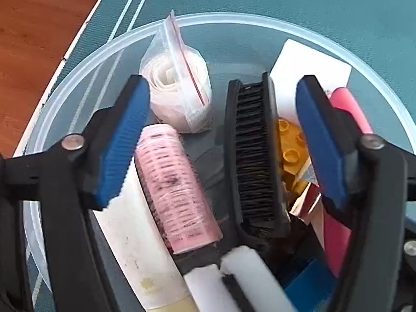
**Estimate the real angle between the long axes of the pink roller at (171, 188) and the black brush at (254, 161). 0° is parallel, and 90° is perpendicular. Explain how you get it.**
Ends: upper (151, 125); lower (194, 249)
Axis, lower to upper (right, down, forward): [-0.34, -0.87, 0.34]
Other ends: upper (250, 75); lower (257, 245)
Other axis, lower to upper: [0.02, -0.96, 0.29]
Result: 22°.

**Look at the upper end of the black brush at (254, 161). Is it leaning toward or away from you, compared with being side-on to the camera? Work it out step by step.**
Ends: upper (250, 75); lower (257, 245)
Axis, lower to upper (right, down, forward): [0.02, -0.96, 0.29]
Result: Away.

